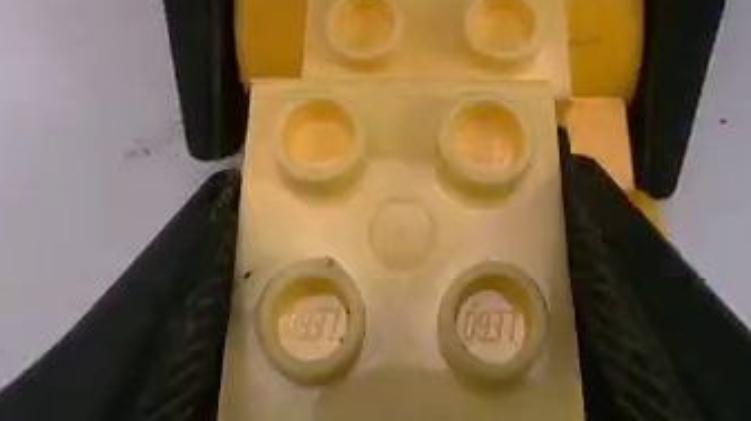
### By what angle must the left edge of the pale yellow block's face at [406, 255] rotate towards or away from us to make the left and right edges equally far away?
0 degrees

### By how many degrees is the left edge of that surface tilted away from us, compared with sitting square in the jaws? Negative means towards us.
0

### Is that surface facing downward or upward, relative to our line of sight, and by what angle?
16 degrees upward

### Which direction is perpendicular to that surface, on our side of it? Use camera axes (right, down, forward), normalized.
(-0.03, -0.31, -0.95)

